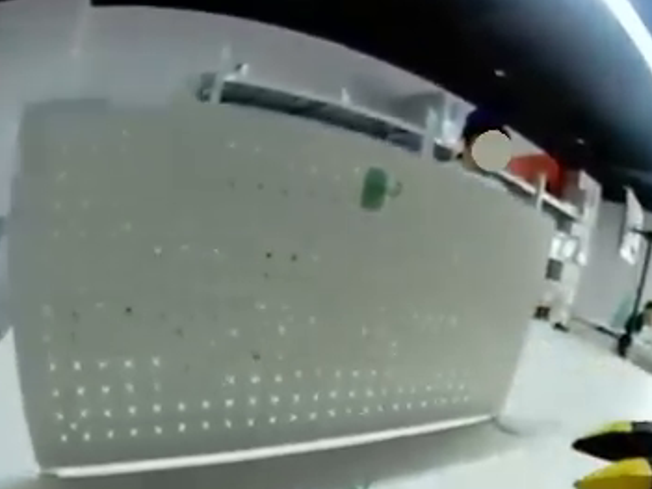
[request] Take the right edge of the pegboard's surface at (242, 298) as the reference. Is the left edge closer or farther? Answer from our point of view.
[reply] Closer.
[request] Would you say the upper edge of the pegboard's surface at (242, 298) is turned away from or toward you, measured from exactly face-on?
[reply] Toward.
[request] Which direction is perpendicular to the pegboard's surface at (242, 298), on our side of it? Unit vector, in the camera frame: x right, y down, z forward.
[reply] [0.46, 0.14, -0.88]
